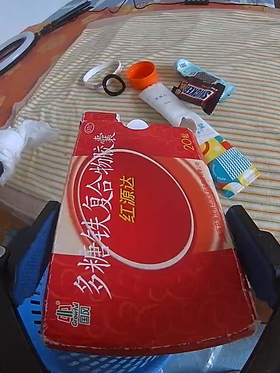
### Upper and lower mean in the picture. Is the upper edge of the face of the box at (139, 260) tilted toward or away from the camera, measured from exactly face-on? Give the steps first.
Normal (right, down, forward): [0.10, -0.64, -0.76]
Result: away

